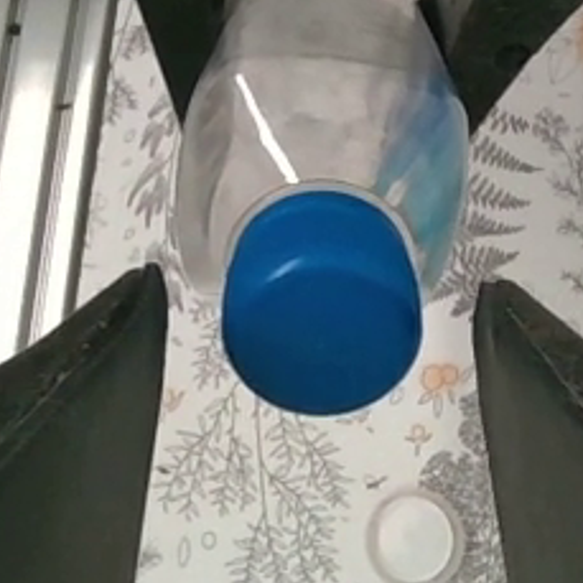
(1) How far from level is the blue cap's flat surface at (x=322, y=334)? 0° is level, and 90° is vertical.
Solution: 39 deg
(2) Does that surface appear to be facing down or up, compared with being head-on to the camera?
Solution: down
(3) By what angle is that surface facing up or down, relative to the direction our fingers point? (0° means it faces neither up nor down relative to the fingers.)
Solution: up by 29 deg
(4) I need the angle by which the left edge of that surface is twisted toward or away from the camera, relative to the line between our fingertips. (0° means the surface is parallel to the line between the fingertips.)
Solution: toward by 1 deg
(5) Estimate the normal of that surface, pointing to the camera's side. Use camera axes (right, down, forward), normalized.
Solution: [-0.01, 0.46, -0.89]
